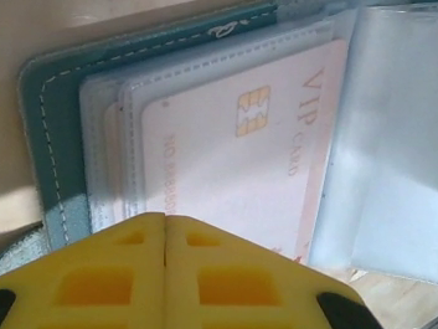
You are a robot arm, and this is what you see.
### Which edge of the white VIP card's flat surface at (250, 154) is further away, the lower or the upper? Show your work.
Normal (right, down, forward): x=0.59, y=0.52, z=-0.62
Result: The lower edge

